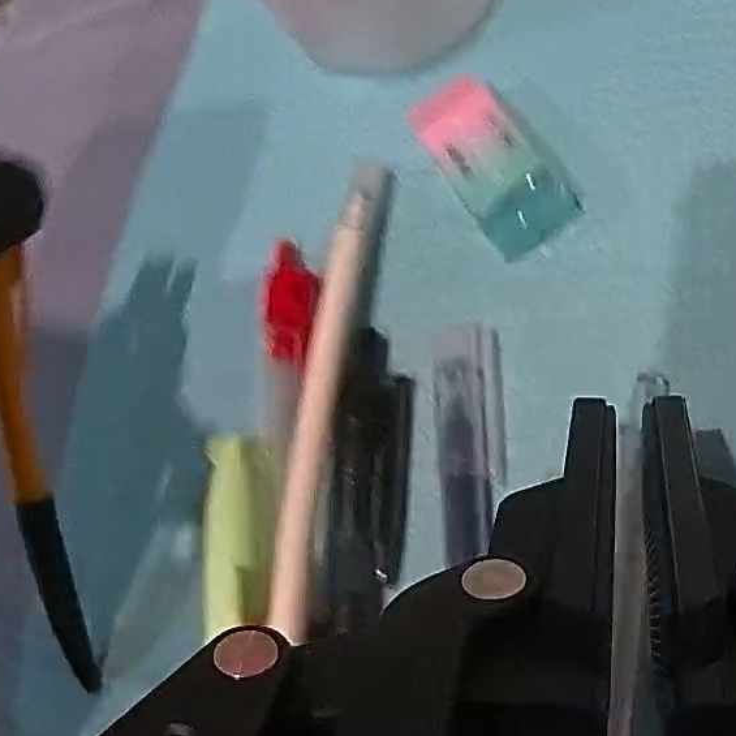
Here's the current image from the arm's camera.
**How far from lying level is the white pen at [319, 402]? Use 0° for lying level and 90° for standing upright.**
6°

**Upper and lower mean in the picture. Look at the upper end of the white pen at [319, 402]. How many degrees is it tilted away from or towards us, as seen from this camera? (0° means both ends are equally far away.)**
Away by 22°

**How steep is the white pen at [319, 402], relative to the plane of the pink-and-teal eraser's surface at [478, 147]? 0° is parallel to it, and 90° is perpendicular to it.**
6°

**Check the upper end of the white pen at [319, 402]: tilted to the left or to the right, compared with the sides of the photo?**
Right

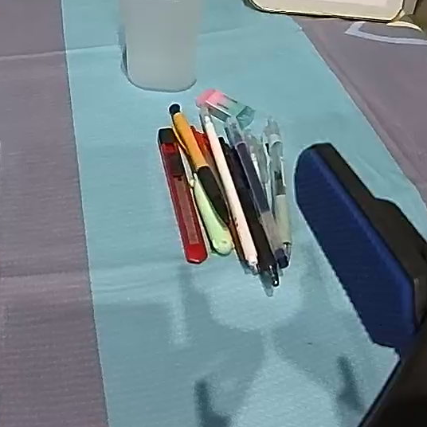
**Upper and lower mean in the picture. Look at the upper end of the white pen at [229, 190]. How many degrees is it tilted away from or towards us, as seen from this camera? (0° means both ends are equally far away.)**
Away by 40°

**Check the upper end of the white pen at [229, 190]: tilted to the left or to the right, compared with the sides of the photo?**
Left

